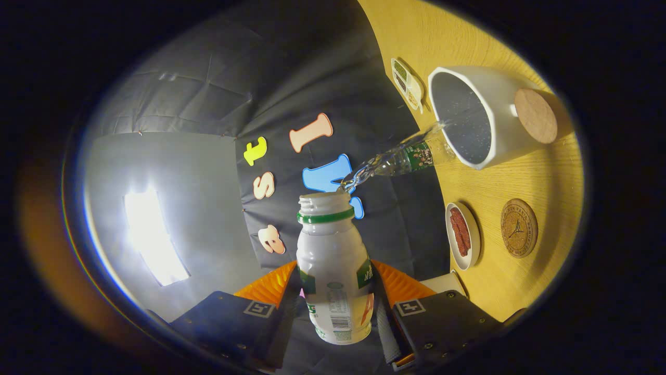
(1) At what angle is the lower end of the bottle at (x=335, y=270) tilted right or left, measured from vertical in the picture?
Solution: 11° right.
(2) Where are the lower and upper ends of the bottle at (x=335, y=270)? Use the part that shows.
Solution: (x=351, y=344) and (x=322, y=192)
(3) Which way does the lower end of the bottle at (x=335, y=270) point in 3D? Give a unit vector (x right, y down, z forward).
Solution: [0.14, 0.98, -0.11]
